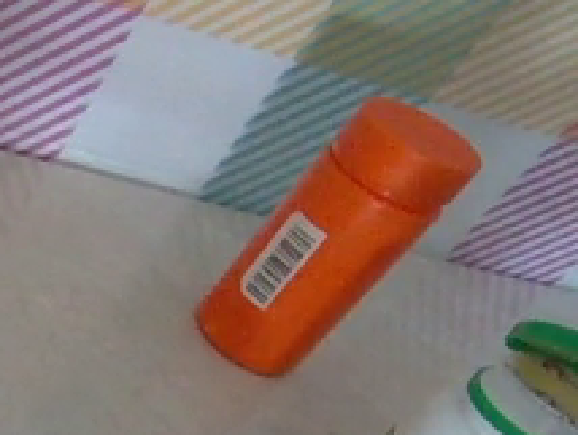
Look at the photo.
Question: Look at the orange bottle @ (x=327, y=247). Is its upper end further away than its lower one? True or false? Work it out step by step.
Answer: Ends: upper (x=441, y=122); lower (x=228, y=357)
Axis, lower to upper (right, down, forward): [0.57, -0.75, -0.34]
Result: False.

